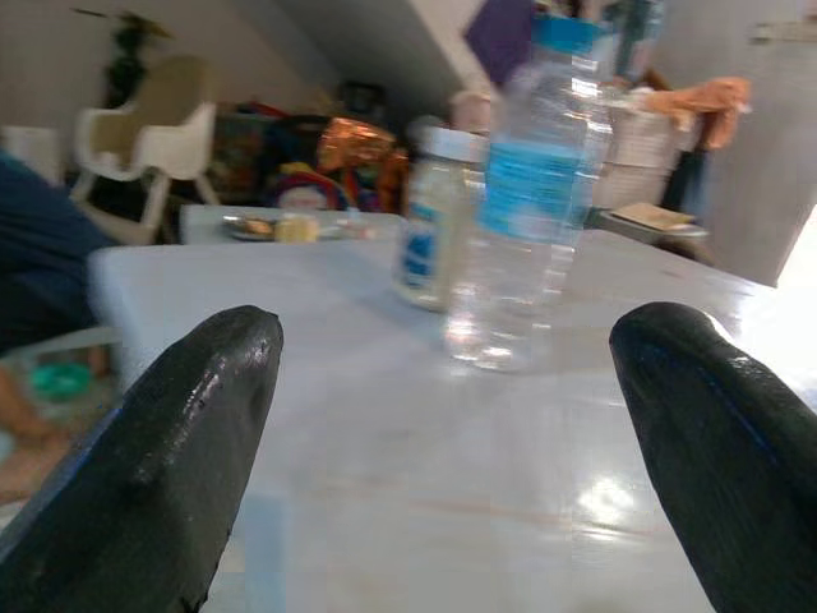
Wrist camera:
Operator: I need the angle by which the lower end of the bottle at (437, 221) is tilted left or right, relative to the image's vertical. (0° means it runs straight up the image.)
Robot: Left by 13°.
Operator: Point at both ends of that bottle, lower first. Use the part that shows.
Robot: (417, 307) and (457, 130)
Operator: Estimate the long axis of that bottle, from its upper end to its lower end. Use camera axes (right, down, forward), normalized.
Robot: [-0.21, 0.95, 0.24]
